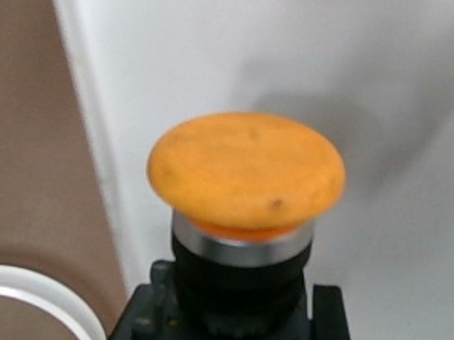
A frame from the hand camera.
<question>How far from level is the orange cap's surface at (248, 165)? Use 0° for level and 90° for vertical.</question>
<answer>82 degrees</answer>
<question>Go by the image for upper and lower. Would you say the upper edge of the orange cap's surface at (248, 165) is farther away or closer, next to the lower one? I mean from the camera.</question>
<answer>farther away</answer>
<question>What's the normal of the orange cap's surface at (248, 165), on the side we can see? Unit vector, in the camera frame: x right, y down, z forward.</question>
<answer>x=0.06, y=-0.80, z=-0.60</answer>
